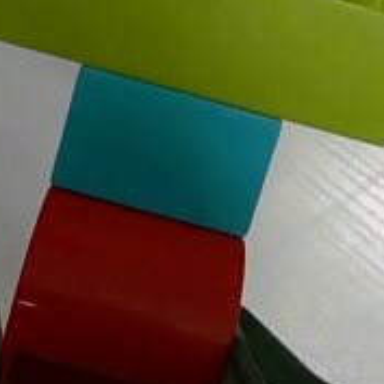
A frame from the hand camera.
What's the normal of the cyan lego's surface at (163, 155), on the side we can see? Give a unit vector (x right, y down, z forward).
[0.01, 0.26, -0.97]
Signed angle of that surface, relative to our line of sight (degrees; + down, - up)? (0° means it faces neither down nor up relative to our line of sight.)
12
